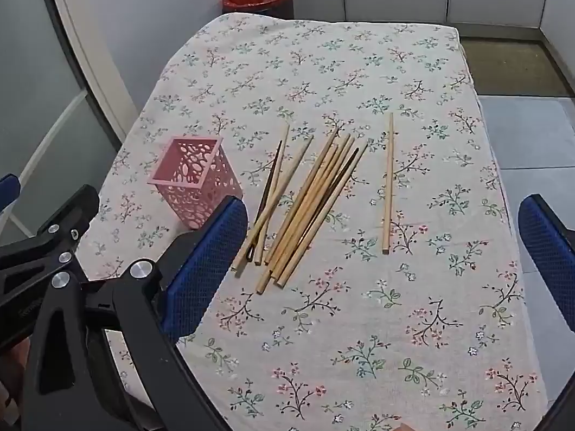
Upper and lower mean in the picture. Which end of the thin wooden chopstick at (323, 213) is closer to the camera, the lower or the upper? the lower end
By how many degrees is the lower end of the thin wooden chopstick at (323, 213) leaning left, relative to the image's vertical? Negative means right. 31
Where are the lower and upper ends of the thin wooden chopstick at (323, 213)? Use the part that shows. (279, 286) and (368, 139)
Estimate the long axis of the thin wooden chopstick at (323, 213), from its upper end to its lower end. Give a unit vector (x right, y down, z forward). x=-0.52, y=0.77, z=-0.38
